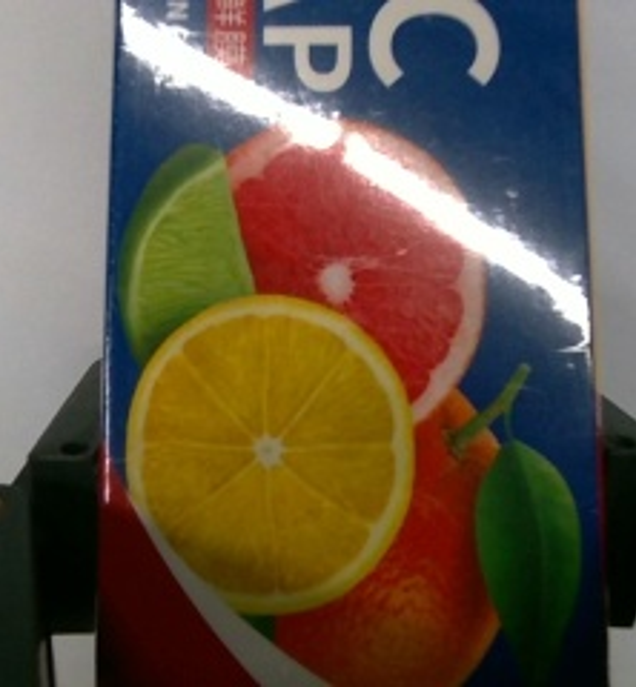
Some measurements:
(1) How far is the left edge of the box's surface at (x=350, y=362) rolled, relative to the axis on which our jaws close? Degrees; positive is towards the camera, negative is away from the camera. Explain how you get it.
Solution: Normal (right, down, forward): x=0.06, y=-0.08, z=-1.00
Line between the fingertips: x=1.00, y=0.01, z=0.09
Result: -2
